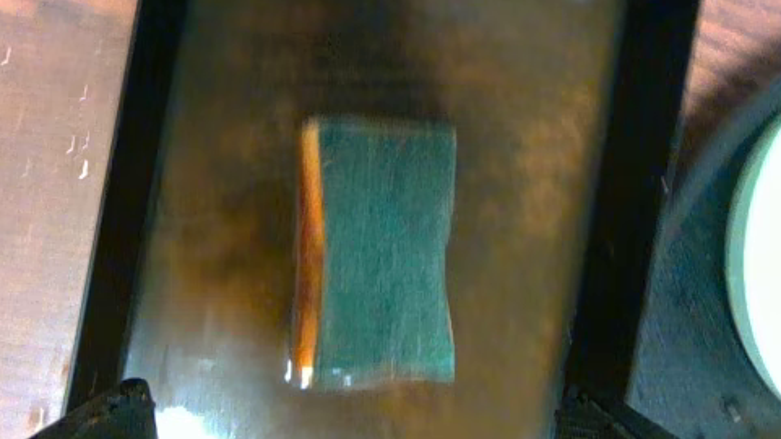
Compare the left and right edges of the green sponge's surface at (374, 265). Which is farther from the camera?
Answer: Right.
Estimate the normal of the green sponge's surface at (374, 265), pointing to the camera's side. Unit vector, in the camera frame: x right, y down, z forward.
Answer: (0.21, 0.02, -0.98)
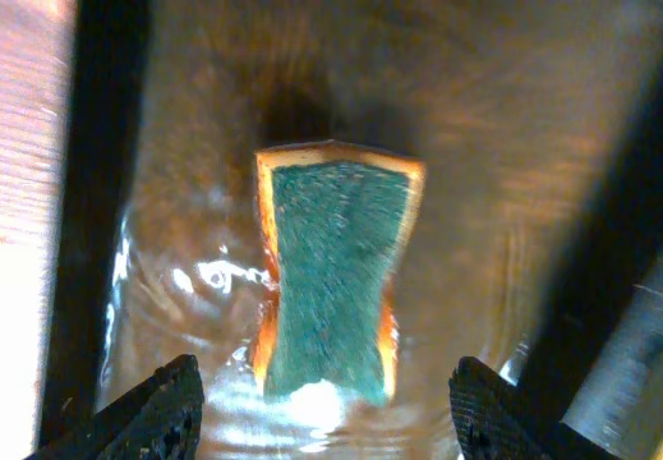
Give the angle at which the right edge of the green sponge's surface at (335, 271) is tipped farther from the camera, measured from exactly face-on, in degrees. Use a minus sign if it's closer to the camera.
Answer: 6
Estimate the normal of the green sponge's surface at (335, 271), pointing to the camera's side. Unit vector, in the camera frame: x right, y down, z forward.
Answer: (0.09, 0.32, -0.94)
